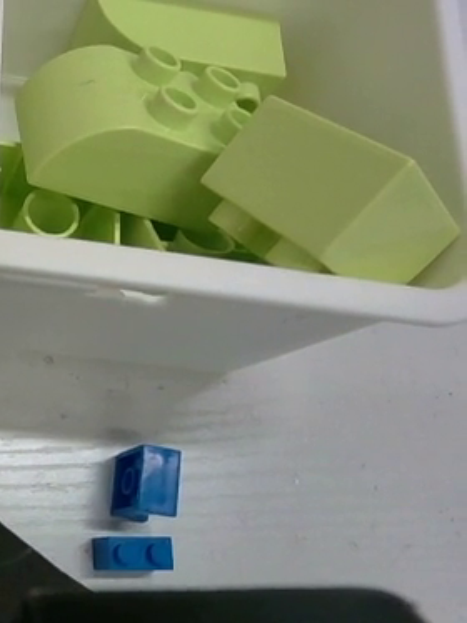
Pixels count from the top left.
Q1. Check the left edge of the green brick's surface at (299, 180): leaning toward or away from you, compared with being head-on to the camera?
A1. away

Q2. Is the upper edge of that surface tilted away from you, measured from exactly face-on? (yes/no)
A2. yes

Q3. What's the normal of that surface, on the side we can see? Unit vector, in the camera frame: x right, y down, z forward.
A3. (-0.42, -0.28, -0.86)

